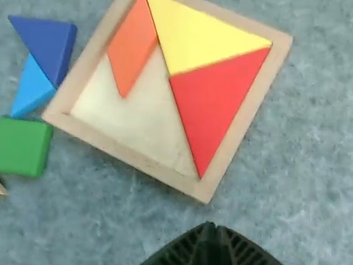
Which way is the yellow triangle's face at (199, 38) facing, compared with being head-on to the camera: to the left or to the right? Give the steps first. Normal (right, down, forward): (-0.22, -0.31, -0.92)
Result: To the left
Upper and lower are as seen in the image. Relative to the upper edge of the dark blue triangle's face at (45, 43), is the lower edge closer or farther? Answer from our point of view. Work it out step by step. Normal (right, down, forward): (-0.22, -0.30, -0.93)
Result: Closer
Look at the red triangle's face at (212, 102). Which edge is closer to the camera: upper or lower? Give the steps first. Normal (right, down, forward): (-0.21, -0.29, -0.93)
Result: The lower edge
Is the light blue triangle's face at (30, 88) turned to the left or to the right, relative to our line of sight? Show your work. Normal (right, down, forward): (-0.24, -0.29, -0.93)
Result: To the left
